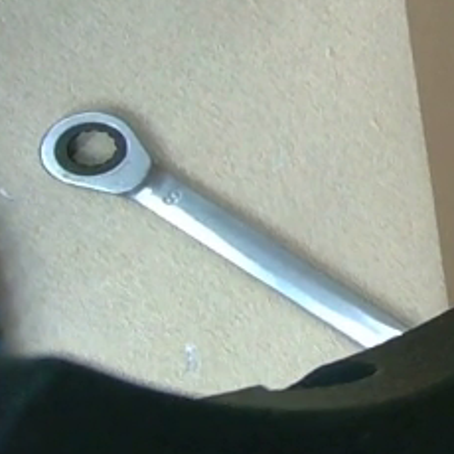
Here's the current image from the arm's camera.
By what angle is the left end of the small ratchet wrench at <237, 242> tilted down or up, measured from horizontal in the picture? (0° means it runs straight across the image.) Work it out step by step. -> Ends: left <53, 126>; right <394, 342>
Result: 32 deg up
